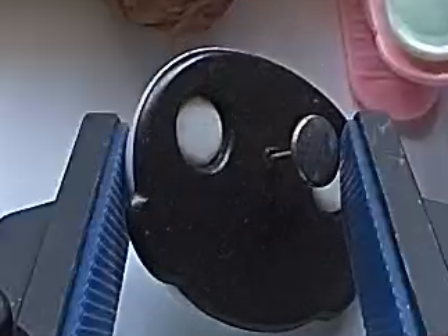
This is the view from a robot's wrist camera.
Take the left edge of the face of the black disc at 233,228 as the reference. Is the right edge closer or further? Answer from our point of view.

Further.

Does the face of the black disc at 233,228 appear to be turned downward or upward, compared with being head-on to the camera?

Downward.

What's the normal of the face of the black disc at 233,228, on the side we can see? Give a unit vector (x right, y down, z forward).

[0.32, 0.09, -0.94]

